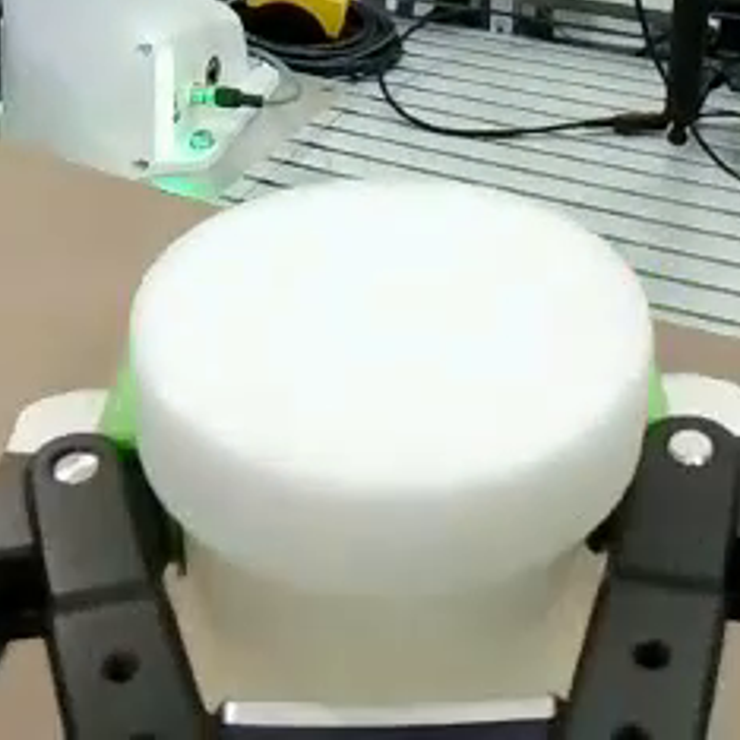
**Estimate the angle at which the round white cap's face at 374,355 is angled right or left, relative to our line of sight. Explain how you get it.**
Normal (right, down, forward): (-0.03, -0.77, -0.64)
Result: Left by 3 deg

